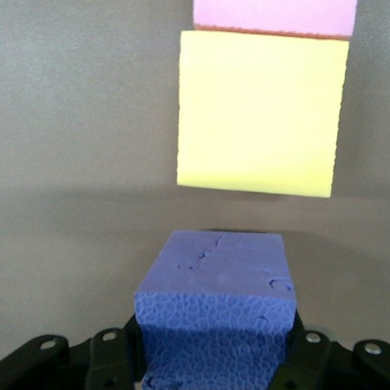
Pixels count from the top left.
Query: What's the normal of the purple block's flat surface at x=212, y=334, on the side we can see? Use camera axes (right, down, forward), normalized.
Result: [-0.16, 0.20, -0.97]
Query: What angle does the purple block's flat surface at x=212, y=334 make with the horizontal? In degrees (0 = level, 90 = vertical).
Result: 1°
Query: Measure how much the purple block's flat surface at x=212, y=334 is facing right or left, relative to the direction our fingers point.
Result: 1° left
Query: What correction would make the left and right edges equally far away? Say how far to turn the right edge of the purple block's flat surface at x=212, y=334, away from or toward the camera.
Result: turn it 7° away from the camera
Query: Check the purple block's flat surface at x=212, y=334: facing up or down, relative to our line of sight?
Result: down
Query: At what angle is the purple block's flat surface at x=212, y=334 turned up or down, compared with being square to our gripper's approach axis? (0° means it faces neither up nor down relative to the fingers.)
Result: 7° down
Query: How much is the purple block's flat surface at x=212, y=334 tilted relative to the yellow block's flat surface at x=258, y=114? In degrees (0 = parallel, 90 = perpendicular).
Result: 2°
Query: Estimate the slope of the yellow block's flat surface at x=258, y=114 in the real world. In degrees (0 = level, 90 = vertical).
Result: 1°
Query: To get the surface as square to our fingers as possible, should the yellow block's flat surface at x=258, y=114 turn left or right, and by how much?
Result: 0°
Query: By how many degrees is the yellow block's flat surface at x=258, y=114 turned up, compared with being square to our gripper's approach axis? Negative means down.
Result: -9
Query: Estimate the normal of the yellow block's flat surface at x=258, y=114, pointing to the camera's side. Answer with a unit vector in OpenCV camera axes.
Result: [-0.14, 0.24, -0.96]
